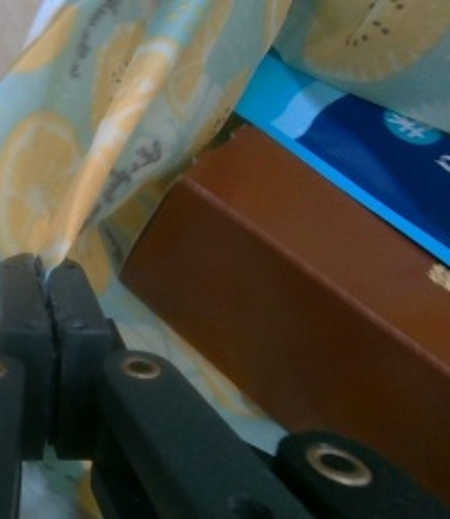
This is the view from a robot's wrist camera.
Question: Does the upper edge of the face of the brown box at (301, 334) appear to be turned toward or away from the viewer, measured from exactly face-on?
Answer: toward

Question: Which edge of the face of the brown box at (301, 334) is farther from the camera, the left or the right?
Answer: left

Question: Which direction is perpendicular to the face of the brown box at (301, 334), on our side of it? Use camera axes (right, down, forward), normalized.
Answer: (-0.46, 0.46, -0.76)

